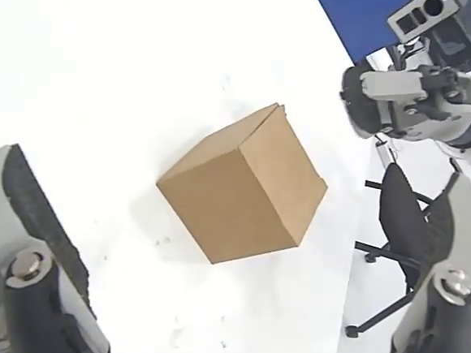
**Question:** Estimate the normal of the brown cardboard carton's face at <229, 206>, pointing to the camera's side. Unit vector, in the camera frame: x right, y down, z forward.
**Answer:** (-0.38, 0.50, -0.78)

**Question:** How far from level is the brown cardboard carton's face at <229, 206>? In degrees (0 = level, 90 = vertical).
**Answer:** 88 deg

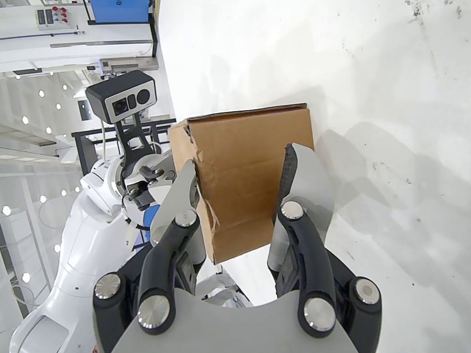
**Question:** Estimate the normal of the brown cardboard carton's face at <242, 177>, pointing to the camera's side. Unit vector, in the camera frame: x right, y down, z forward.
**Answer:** (0.31, 0.21, -0.93)

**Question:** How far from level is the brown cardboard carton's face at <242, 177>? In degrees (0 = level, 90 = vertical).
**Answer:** 85 deg

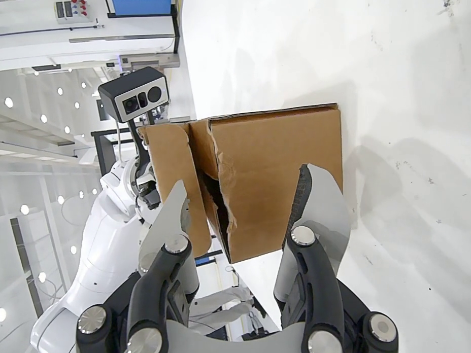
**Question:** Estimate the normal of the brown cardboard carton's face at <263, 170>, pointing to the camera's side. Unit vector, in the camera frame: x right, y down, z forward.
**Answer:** (0.21, 0.20, -0.96)

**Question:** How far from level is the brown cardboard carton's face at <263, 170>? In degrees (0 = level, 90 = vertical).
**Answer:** 85 deg

